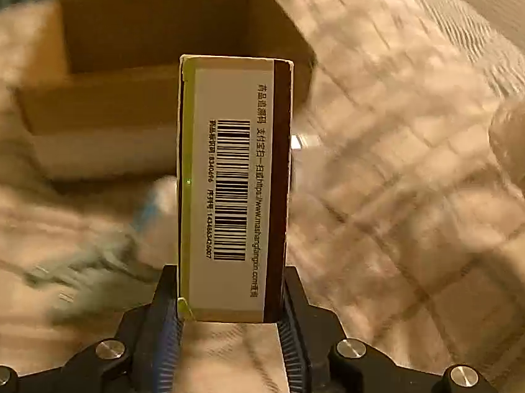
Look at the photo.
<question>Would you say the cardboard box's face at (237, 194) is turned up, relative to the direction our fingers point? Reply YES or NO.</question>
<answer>YES</answer>
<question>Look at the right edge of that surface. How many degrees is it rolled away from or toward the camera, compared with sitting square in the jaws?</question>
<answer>toward by 2°</answer>
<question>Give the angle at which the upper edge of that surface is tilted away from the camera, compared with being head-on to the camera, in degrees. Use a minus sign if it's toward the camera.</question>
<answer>-9</answer>
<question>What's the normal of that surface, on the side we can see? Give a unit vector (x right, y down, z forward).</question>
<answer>[0.07, 0.16, -0.98]</answer>
